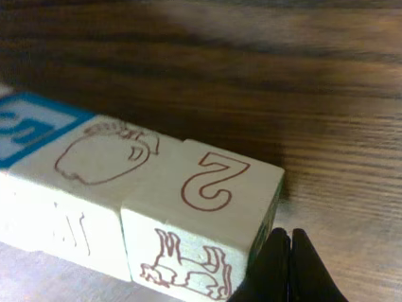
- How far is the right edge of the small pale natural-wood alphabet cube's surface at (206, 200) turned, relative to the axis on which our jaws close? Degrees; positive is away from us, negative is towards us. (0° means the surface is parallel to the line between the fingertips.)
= 8
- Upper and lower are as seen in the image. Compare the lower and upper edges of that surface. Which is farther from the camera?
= the upper edge
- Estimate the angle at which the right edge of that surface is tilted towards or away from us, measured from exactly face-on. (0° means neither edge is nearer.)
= towards us by 3 deg
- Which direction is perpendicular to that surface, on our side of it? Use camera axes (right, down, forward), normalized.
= [-0.04, -0.73, -0.69]
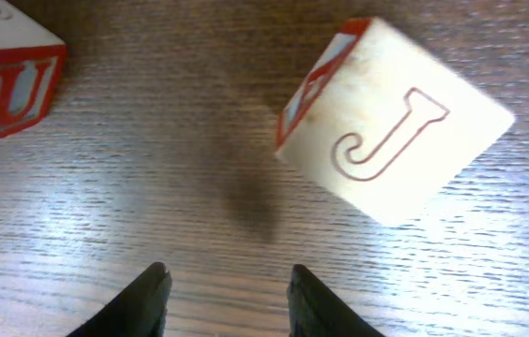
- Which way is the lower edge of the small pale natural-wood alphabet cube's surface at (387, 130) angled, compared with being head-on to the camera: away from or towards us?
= away from us
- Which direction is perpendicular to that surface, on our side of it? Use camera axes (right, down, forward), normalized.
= [-0.06, 0.43, -0.90]
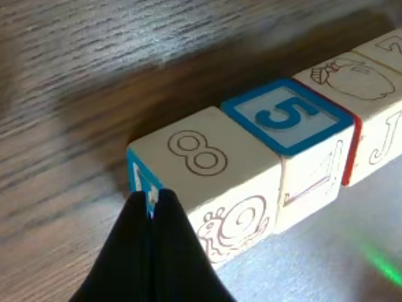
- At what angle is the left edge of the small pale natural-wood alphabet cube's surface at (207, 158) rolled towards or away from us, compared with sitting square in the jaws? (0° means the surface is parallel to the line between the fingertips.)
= away from us by 2 deg
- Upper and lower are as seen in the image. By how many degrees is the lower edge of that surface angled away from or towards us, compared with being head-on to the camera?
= towards us by 45 deg
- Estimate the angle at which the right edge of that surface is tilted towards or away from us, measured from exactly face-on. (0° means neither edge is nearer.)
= away from us by 3 deg
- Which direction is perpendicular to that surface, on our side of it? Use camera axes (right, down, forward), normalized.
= [0.03, -0.72, -0.70]
